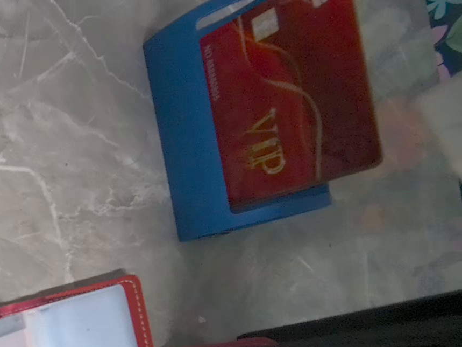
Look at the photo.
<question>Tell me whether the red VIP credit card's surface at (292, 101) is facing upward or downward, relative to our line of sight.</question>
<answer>up</answer>
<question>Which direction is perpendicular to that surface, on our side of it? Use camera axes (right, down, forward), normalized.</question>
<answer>(-0.02, -0.13, -0.99)</answer>
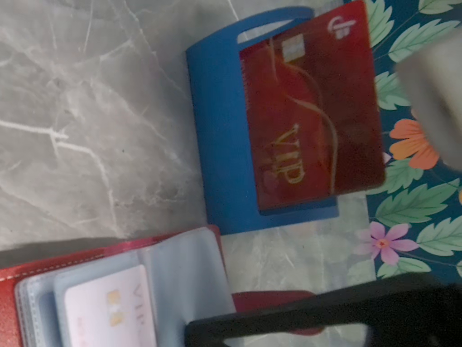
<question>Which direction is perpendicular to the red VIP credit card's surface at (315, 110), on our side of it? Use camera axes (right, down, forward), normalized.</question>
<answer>(0.09, -0.14, -0.99)</answer>
